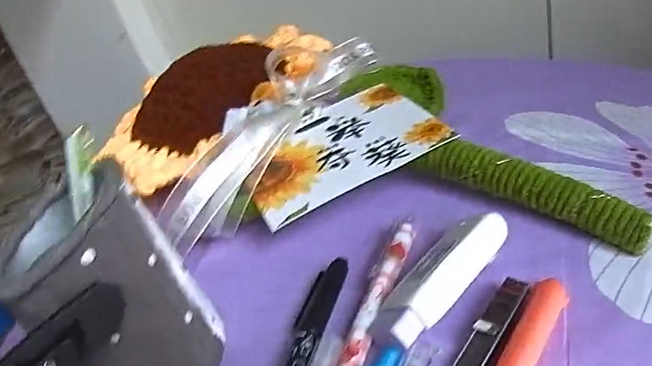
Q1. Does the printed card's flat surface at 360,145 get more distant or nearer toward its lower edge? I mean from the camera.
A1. Nearer.

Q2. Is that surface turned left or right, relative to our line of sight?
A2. Left.

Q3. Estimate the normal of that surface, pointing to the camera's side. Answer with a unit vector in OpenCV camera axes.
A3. (-0.30, -0.73, -0.61)

